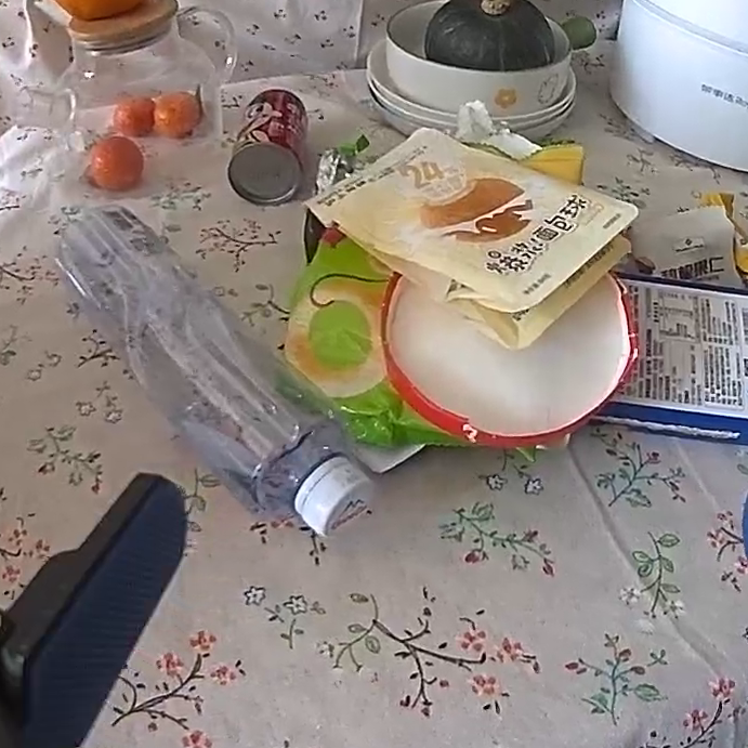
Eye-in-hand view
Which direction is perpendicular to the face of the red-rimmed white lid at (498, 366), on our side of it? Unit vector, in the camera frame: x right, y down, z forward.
x=-0.10, y=-0.49, z=-0.87

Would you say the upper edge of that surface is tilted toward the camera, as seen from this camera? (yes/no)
no

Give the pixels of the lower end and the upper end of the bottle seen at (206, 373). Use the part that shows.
(348, 526) and (78, 209)

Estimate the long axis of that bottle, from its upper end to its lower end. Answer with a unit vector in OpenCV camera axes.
x=0.67, y=0.60, z=-0.44

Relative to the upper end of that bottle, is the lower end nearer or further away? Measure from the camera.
nearer

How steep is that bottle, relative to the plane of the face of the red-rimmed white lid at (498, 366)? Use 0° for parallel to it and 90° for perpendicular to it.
1 degree

